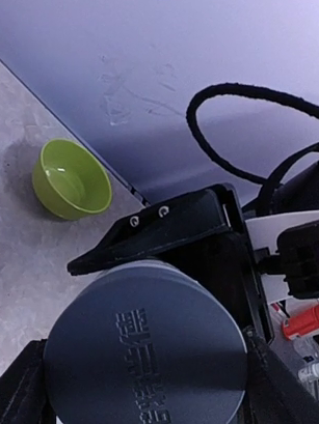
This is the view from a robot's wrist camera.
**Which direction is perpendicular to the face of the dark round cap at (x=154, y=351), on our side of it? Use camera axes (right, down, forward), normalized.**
x=0.02, y=-0.16, z=-0.99

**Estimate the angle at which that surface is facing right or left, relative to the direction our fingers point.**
Left by 2°.

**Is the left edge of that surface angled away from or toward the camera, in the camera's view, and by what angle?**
0°.

